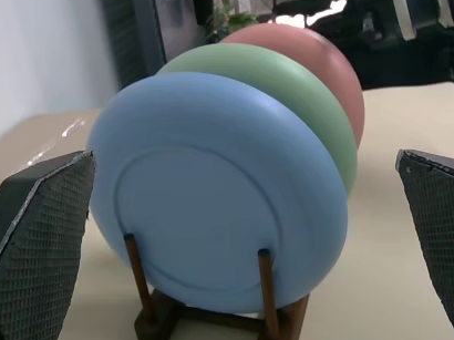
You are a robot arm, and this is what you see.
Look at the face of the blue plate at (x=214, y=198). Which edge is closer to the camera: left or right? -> The right edge
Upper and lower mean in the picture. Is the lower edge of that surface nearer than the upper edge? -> No
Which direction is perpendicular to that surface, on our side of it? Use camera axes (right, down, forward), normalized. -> [-0.28, 0.49, -0.82]
